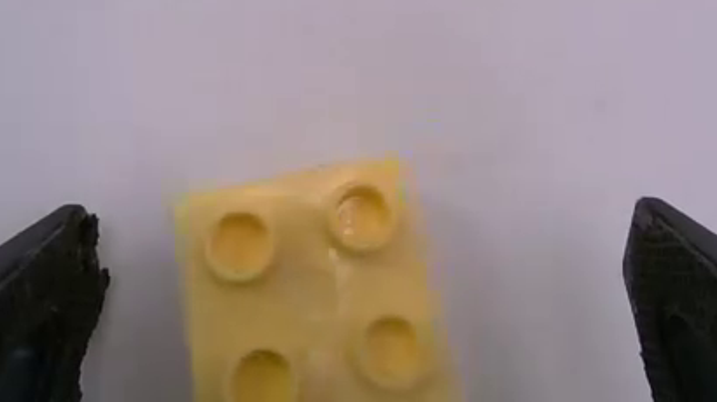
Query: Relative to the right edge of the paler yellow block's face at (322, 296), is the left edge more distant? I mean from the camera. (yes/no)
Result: no
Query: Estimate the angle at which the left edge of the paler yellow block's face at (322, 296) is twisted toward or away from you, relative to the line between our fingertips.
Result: toward me by 15 degrees
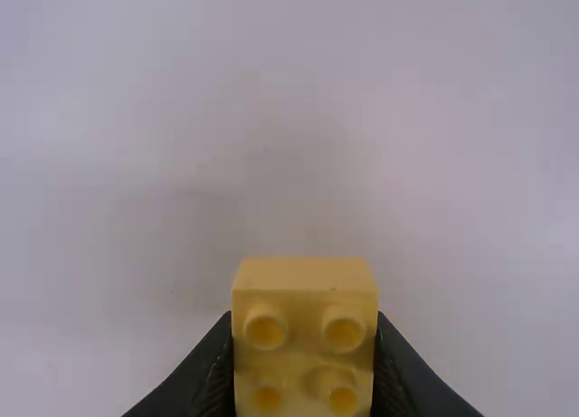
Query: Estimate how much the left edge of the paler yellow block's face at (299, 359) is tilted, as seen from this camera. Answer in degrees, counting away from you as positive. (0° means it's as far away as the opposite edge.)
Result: 0
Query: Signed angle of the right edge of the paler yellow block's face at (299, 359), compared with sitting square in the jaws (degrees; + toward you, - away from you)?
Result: 1
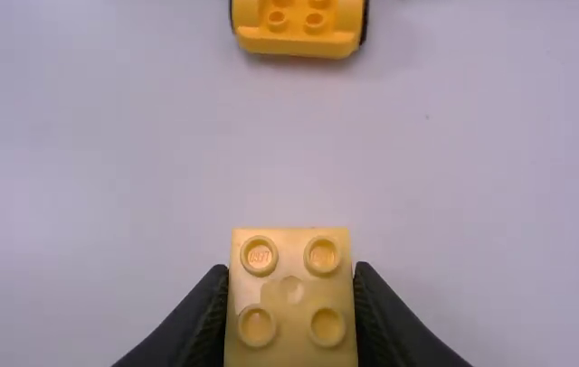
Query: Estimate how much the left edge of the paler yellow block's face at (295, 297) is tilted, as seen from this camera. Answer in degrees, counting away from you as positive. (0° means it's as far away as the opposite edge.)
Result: -2
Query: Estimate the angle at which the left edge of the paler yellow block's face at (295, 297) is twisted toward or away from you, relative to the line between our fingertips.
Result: toward me by 2 degrees
